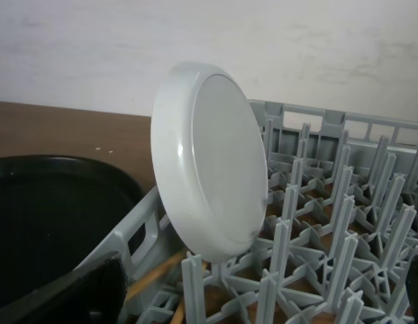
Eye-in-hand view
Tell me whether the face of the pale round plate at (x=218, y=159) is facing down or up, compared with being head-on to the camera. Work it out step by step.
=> Normal (right, down, forward): x=0.86, y=-0.16, z=-0.48
Result: up
